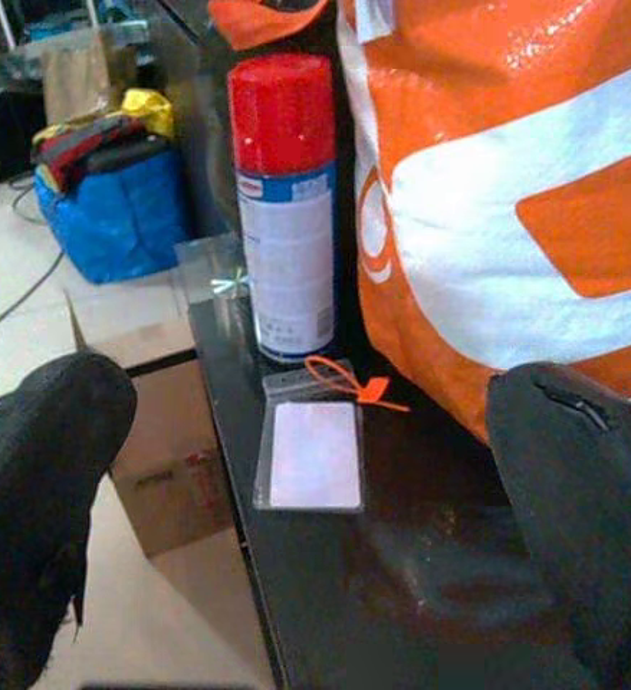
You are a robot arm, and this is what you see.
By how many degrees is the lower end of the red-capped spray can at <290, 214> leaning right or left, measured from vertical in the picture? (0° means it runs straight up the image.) Right by 3 degrees
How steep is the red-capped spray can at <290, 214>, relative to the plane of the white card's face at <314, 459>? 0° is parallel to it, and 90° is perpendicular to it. 85 degrees
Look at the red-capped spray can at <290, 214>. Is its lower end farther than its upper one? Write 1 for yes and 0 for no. 1
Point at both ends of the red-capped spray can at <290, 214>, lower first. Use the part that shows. <298, 361> and <280, 53>
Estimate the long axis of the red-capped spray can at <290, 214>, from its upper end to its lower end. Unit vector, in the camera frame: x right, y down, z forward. [0.03, 0.80, 0.60]
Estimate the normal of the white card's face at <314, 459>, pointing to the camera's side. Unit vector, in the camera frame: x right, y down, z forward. [-0.02, -0.74, -0.67]
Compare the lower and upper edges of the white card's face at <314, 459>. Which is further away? The upper edge
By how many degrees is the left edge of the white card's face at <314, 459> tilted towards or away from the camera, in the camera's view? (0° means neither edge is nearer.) Away from the camera by 1 degree
